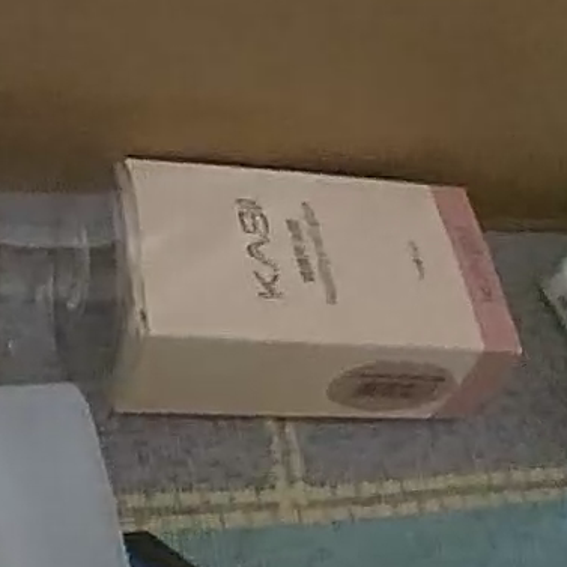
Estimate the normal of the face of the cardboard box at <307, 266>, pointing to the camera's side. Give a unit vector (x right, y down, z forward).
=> x=0.41, y=-0.54, z=-0.73
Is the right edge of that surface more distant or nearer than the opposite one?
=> more distant
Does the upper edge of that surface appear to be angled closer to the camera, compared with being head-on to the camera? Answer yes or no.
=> no
